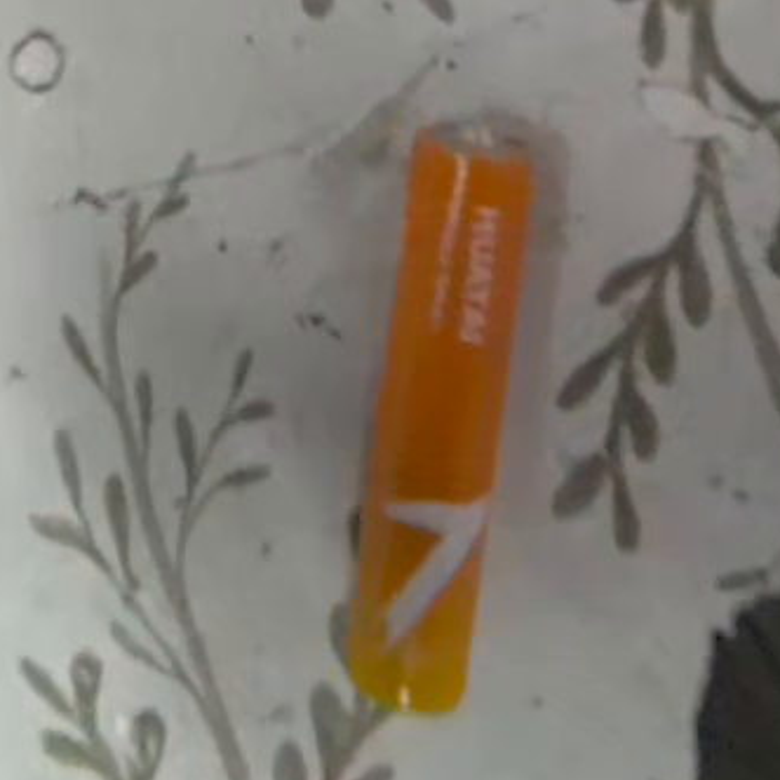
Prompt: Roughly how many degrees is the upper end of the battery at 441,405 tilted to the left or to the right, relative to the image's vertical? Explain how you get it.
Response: Ends: upper 477,130; lower 402,710
Result: 7 degrees to the right

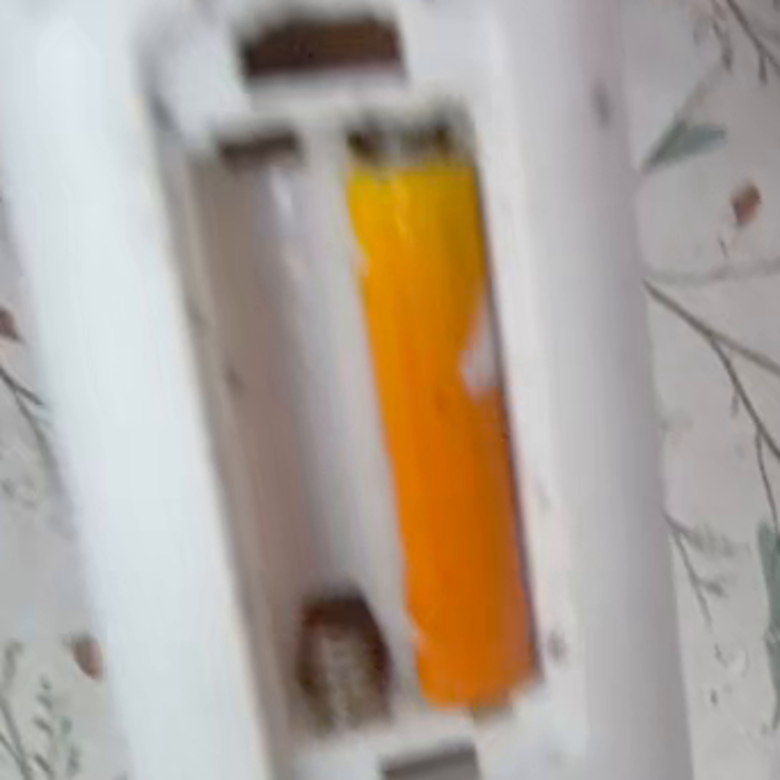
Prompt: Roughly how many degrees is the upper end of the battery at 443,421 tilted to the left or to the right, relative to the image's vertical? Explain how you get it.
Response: Ends: upper 406,128; lower 480,711
Result: 7 degrees to the left

